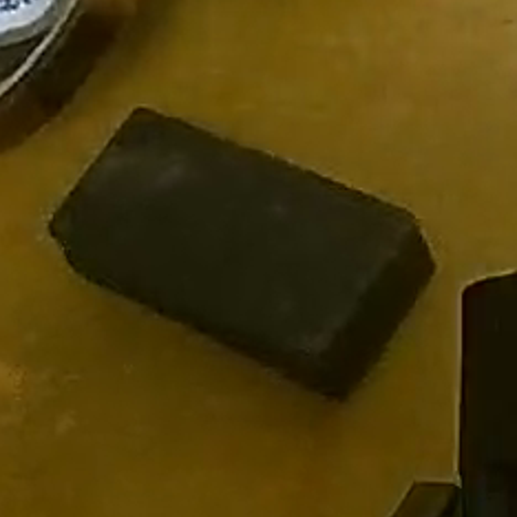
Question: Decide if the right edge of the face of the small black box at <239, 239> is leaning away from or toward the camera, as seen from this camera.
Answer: toward

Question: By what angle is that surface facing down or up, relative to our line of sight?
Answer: up by 31 degrees

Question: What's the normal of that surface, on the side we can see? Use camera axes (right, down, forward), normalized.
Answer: x=-0.39, y=-0.47, z=-0.79

